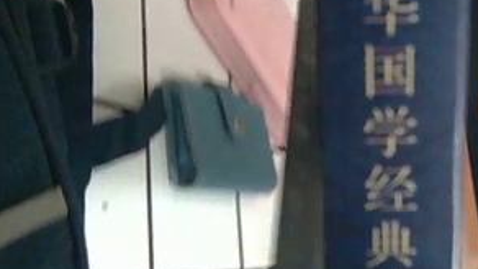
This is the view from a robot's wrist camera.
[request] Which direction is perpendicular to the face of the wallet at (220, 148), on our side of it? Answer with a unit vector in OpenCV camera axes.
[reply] [0.81, -0.23, -0.54]
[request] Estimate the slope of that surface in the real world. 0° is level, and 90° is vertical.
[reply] 5 degrees
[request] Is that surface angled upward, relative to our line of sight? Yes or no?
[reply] yes
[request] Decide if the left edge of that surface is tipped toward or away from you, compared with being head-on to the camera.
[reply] toward me
